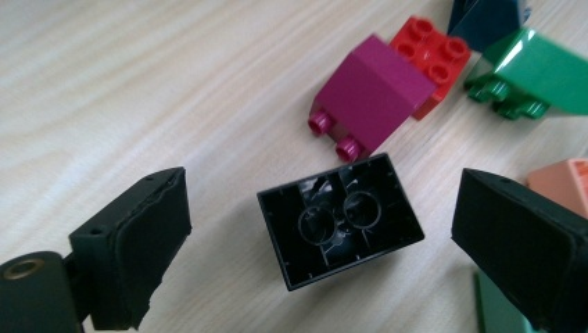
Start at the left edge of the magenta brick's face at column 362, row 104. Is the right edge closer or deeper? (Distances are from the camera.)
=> closer
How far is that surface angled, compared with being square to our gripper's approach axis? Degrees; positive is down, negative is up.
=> -2
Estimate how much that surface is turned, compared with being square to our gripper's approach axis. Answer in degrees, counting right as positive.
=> -26
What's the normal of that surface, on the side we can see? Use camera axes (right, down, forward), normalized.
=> (-0.44, 0.24, -0.87)
